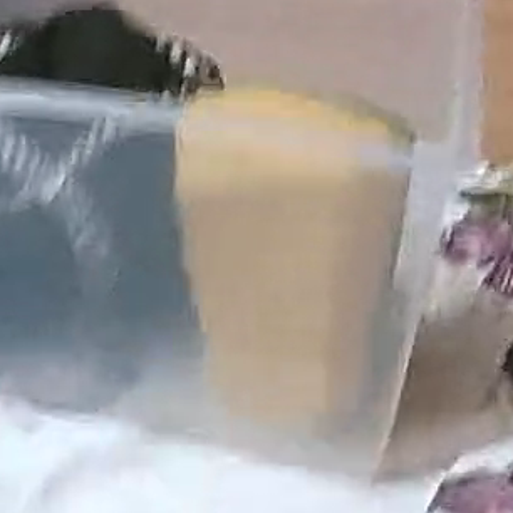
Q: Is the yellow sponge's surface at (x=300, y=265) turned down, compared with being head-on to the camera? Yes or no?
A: yes
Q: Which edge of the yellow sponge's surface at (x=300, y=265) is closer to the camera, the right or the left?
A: right
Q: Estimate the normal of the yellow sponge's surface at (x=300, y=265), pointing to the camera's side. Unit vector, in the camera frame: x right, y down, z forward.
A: x=-0.21, y=0.51, z=-0.83
